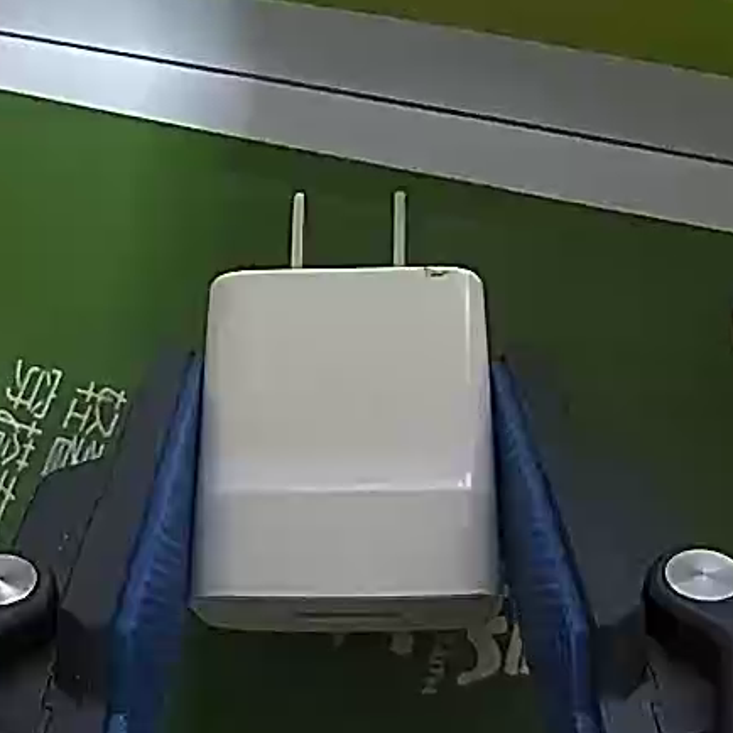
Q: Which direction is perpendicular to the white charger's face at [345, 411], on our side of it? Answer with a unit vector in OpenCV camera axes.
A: (-0.06, -0.39, -0.92)
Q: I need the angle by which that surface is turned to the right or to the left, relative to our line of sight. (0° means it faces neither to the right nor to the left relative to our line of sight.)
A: 5° to the left
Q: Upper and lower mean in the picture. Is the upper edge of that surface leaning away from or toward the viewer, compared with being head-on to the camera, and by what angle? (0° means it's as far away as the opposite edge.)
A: 20° away from the viewer
